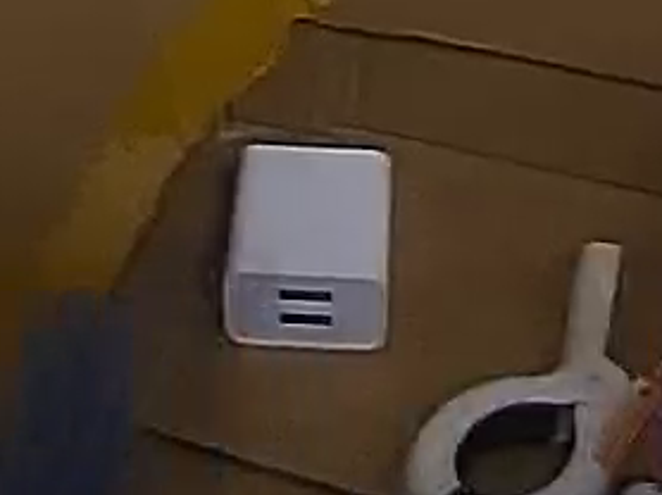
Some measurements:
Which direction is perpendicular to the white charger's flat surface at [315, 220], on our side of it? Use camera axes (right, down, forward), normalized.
x=0.06, y=-0.62, z=-0.79
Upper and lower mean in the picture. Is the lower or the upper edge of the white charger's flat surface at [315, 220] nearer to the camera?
Lower.
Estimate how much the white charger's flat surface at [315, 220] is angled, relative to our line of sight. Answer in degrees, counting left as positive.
-4
